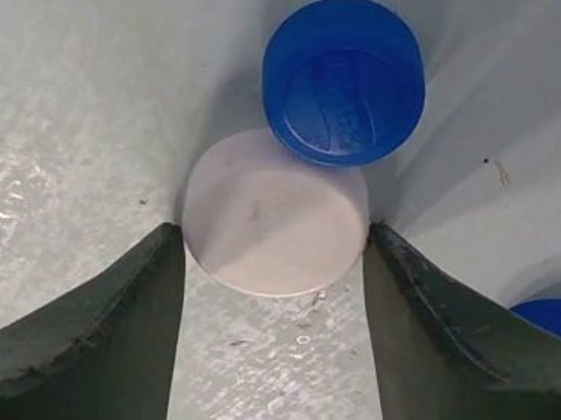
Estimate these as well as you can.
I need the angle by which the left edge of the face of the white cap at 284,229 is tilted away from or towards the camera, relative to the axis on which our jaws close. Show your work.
Normal (right, down, forward): x=-0.02, y=0.51, z=-0.86
Line between the fingertips: x=1.00, y=-0.01, z=0.00
Result: 1 degree away from the camera
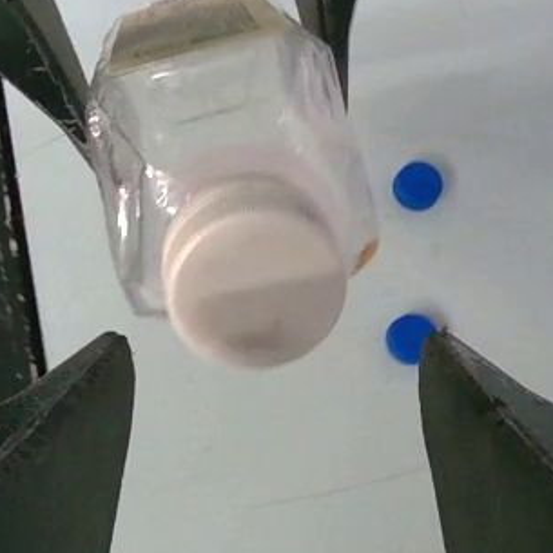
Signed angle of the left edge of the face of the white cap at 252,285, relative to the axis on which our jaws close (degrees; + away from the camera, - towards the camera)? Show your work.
Normal (right, down, forward): x=0.16, y=0.44, z=-0.88
Line between the fingertips: x=1.00, y=-0.01, z=-0.01
Result: -9
